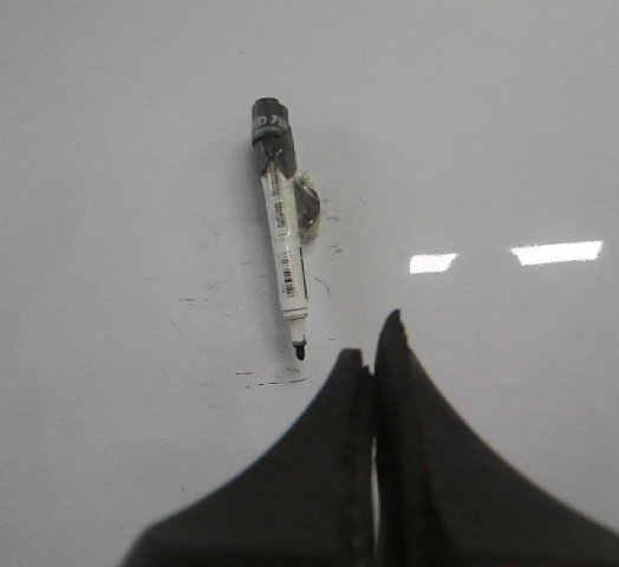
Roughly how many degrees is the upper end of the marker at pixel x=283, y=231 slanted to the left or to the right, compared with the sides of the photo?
8° left
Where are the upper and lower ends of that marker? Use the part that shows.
x=265, y=98 and x=301, y=359
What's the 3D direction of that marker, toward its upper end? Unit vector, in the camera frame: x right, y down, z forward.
(-0.13, -0.99, -0.06)
